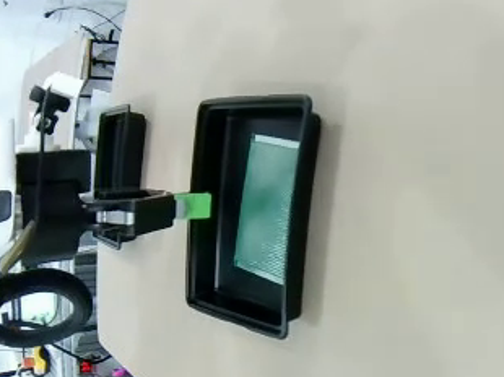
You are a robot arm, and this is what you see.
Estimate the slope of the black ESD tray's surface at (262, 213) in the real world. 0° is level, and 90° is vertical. 2°
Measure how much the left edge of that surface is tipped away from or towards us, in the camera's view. 57° away from us
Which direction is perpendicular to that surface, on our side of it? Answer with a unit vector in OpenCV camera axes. (-0.85, -0.01, -0.53)
